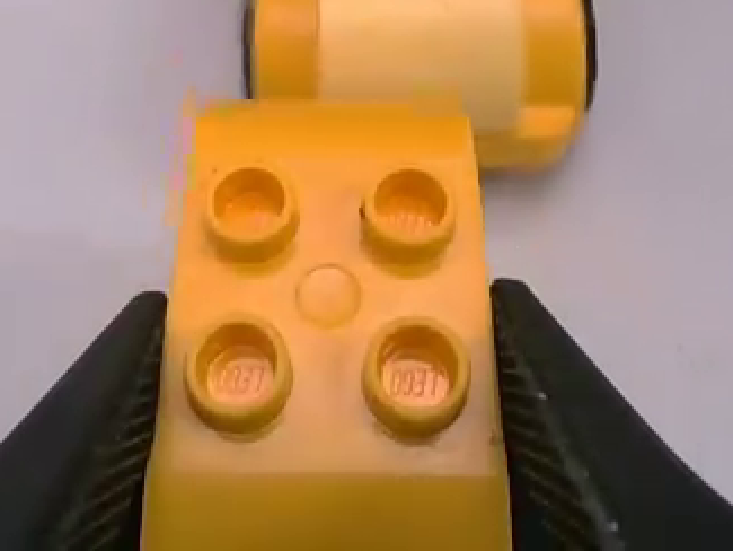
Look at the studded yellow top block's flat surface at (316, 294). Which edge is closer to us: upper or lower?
Lower.

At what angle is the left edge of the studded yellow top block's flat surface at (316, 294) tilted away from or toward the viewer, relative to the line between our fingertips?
0 deg.

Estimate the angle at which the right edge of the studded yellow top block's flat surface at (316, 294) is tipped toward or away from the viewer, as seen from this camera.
0 deg.

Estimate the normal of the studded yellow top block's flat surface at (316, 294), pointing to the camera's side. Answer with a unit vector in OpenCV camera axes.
(0.04, -0.41, -0.91)

